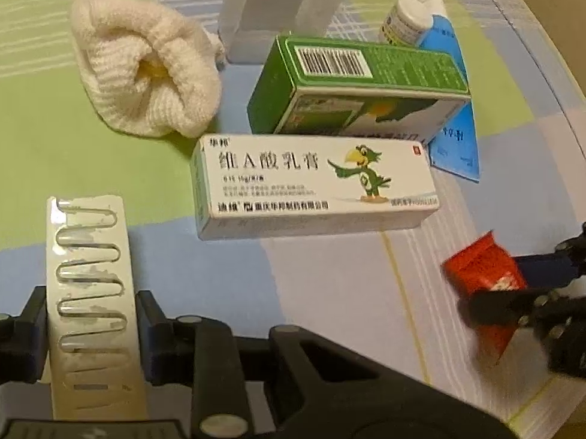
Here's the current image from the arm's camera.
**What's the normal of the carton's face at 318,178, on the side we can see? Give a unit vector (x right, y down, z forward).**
[0.39, -0.32, -0.86]

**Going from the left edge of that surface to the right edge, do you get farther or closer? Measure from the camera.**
Farther

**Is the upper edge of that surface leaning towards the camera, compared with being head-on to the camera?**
Nope

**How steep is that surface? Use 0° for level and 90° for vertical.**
0°

